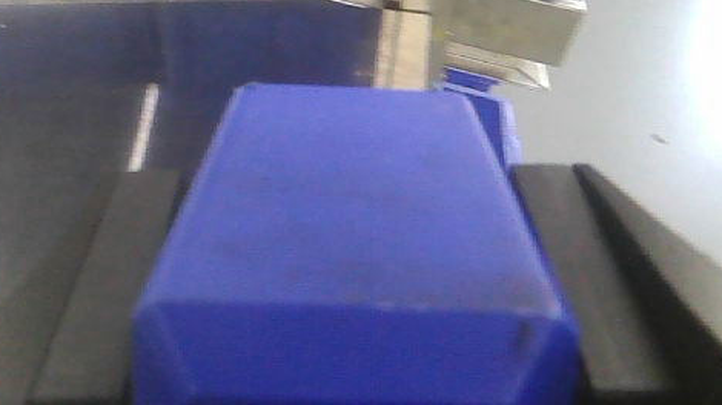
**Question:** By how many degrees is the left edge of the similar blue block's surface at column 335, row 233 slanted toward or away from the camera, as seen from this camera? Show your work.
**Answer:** Normal (right, down, forward): (0.01, -0.85, -0.52)
Result: 1 degree away

